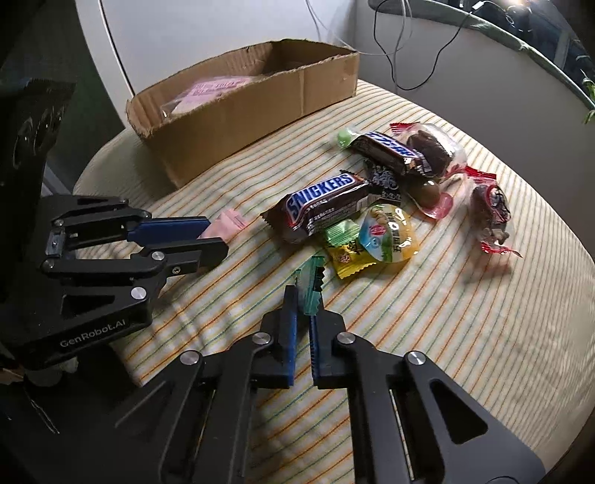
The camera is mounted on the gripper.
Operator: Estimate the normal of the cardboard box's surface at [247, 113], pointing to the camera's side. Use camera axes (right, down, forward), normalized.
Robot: (0.66, 0.68, -0.32)
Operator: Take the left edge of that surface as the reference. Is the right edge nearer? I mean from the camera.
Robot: Nope
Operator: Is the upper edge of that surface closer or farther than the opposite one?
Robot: Closer
